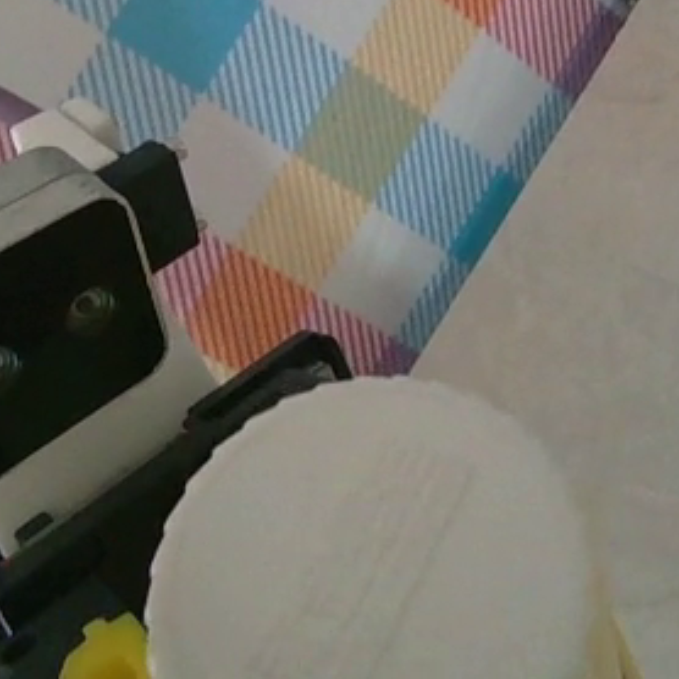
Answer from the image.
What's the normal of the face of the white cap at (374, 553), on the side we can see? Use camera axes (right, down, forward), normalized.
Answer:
[-0.18, -0.60, -0.78]
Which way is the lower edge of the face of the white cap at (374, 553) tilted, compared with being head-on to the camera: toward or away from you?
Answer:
toward me
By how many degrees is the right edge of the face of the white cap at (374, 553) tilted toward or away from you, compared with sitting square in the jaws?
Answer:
10 degrees toward me
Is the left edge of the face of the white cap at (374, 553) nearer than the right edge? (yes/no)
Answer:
no
